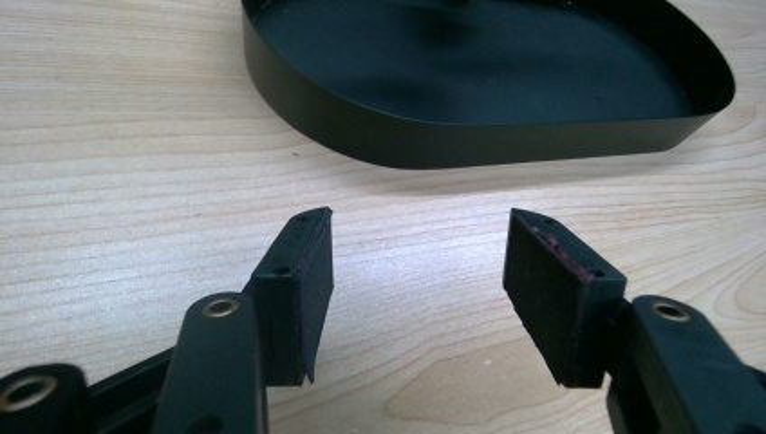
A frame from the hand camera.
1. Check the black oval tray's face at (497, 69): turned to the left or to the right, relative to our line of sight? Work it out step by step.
Normal (right, down, forward): (0.23, -0.51, -0.82)
Result: right
